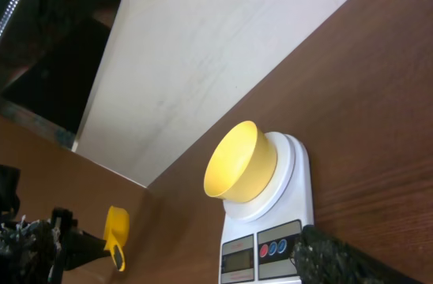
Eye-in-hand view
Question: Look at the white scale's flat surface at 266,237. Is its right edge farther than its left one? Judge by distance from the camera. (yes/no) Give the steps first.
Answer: Normal (right, down, forward): [-0.81, -0.42, -0.40]
Result: No.

